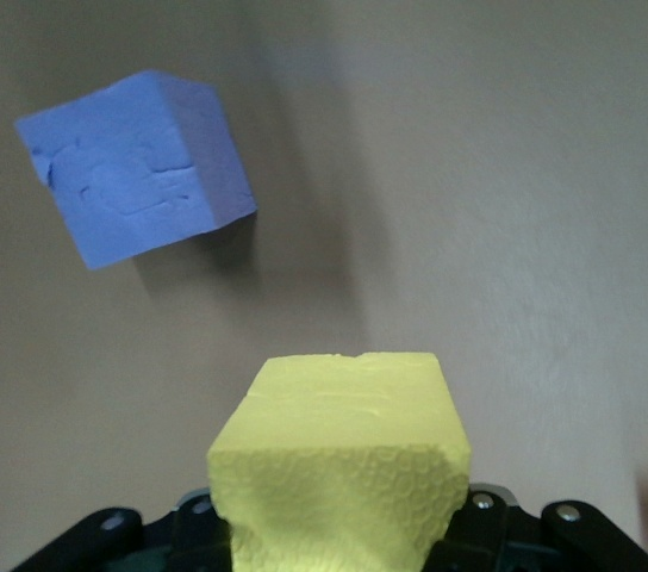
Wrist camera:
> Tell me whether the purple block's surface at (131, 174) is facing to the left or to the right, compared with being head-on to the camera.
Left
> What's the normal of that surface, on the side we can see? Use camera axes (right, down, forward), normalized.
(-0.14, 0.30, -0.94)
